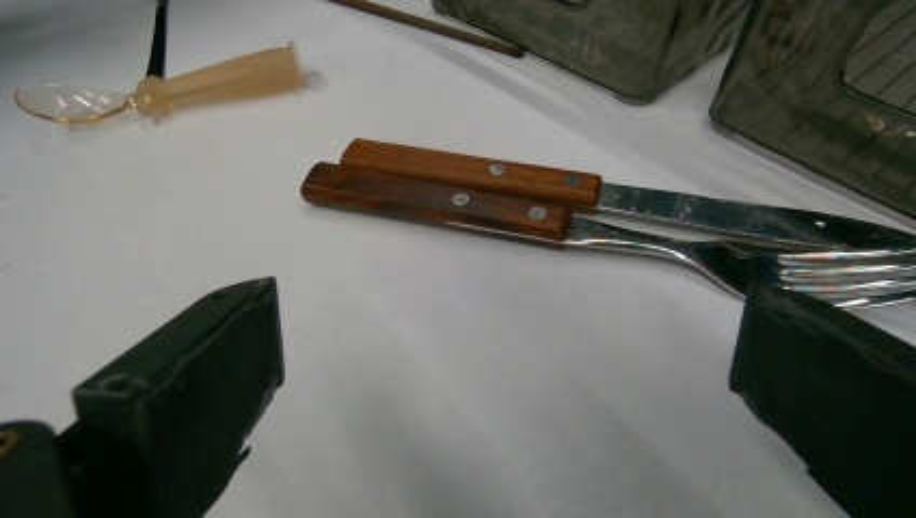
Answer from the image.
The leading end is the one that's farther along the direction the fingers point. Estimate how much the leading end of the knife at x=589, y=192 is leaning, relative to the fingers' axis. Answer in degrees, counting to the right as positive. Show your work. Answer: Ends: left x=343, y=150; right x=912, y=248
Axis, right to left (right, down, forward): x=-0.96, y=-0.20, z=0.19
Fingers: x=-0.01, y=-0.29, z=0.96
Result: -75
